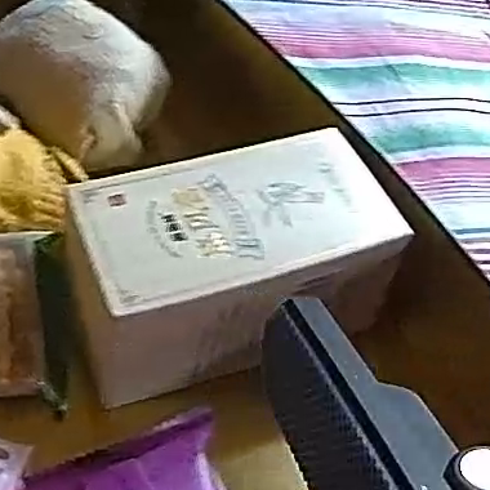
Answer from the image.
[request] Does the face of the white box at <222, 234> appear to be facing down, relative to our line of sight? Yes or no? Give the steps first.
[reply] Normal (right, down, forward): (0.15, -0.64, -0.75)
Result: No.
